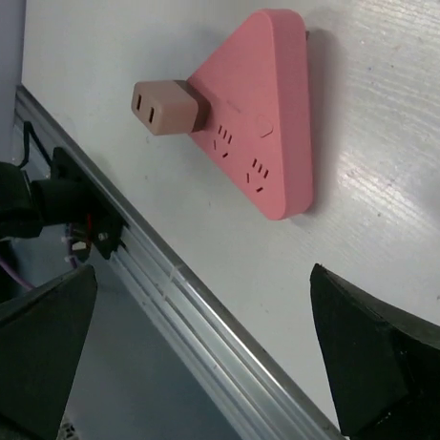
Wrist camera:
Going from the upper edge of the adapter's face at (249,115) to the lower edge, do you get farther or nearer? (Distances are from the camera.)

farther

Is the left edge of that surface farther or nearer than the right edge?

farther

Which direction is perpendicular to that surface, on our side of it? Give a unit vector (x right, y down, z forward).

[-0.76, 0.27, -0.59]

